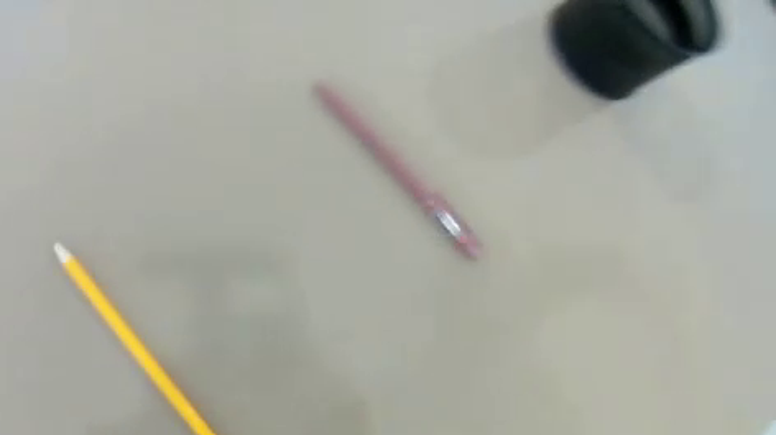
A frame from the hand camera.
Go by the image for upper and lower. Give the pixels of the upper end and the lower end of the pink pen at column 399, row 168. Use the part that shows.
column 315, row 87 and column 478, row 254
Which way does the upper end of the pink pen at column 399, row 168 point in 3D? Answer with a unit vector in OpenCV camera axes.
[-0.68, -0.73, -0.02]
